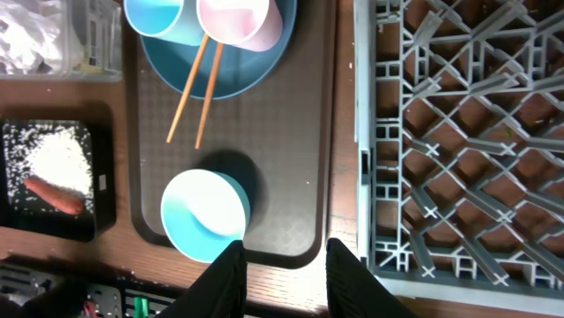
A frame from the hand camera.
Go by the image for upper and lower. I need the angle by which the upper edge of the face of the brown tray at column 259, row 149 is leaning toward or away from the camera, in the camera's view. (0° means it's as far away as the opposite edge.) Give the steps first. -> Normal (right, down, forward): x=-0.28, y=0.11, z=-0.95
Result: toward the camera by 5 deg
